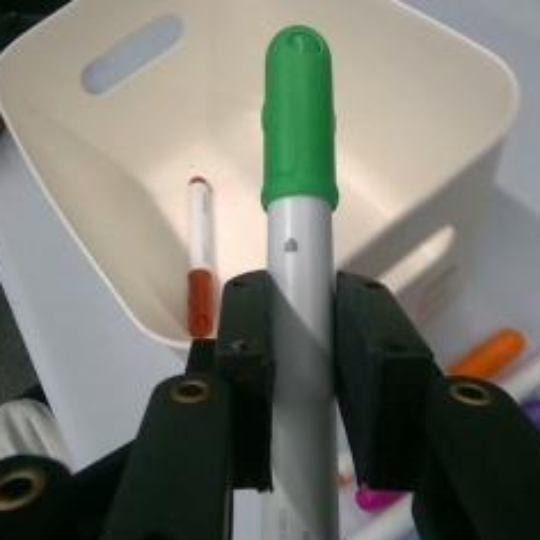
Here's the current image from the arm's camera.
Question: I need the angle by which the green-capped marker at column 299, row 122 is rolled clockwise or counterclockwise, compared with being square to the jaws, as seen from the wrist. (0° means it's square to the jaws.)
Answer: Clockwise by 3°.

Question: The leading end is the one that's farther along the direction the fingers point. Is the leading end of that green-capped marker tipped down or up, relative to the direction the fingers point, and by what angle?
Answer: Up by 56°.

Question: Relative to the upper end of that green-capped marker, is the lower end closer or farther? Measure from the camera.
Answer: Closer.

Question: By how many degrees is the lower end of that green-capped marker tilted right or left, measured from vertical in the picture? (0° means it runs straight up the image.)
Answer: Left by 1°.

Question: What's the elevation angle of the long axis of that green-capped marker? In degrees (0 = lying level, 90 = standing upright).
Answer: 12°.

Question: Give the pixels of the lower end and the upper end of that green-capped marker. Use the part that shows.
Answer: column 298, row 209 and column 301, row 26

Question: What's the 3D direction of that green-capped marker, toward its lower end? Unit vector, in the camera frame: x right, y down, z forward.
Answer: (-0.03, 0.96, -0.29)

